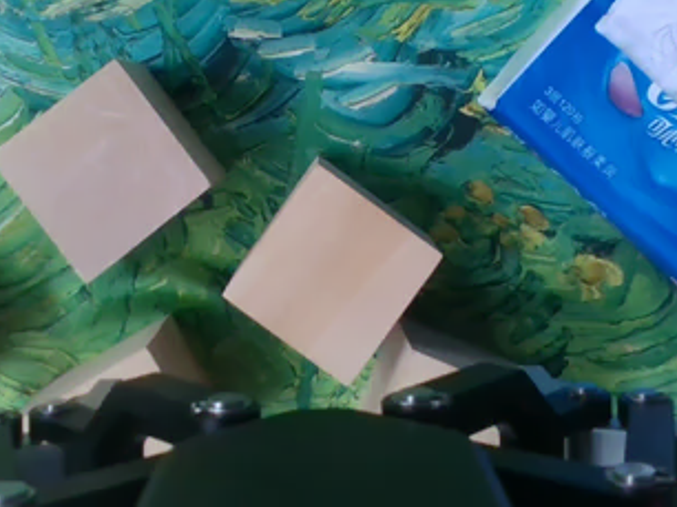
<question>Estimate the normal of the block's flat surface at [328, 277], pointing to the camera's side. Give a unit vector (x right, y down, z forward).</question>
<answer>[-0.02, 0.16, -0.99]</answer>
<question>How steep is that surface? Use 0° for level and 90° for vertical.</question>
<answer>3°</answer>
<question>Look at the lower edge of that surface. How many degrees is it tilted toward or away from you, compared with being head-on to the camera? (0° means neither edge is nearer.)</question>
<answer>away by 11°</answer>
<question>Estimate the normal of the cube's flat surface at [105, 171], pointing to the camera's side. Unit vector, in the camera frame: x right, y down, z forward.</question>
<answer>[0.00, 0.16, -0.99]</answer>
